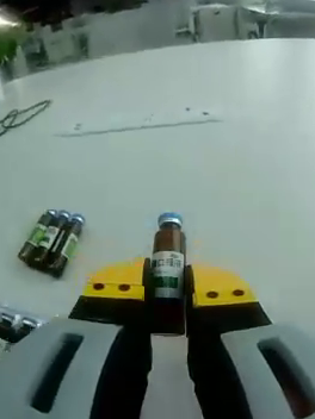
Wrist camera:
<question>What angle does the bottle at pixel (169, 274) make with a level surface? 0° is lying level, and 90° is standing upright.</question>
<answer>3 deg</answer>
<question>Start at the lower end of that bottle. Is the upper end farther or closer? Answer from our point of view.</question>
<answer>farther</answer>
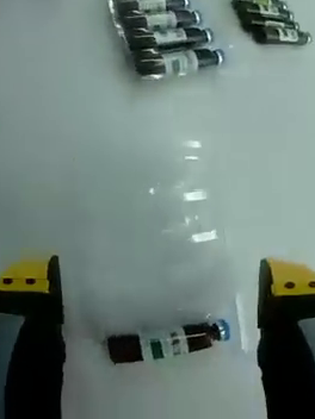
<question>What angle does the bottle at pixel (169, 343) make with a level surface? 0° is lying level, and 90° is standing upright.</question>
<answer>3 deg</answer>
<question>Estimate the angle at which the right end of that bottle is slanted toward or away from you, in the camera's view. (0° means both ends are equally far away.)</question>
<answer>away by 8 deg</answer>
